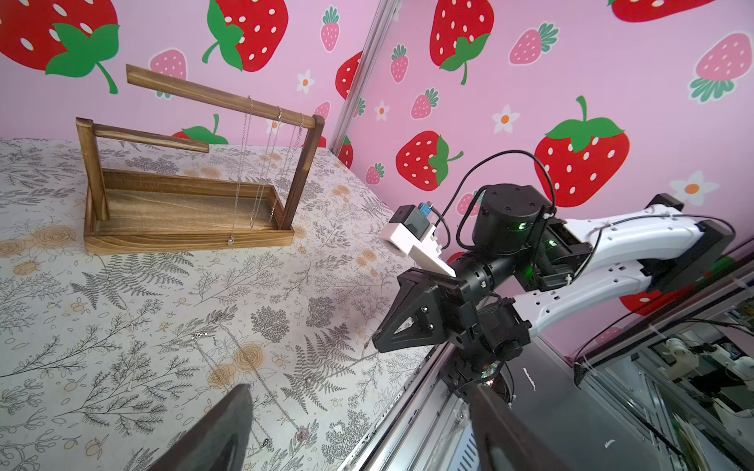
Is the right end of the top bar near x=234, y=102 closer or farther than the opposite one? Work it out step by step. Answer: Ends: right x=314, y=124; left x=126, y=73
Axis, left to right (right, down, forward): [0.72, -0.04, 0.70]
Result: farther
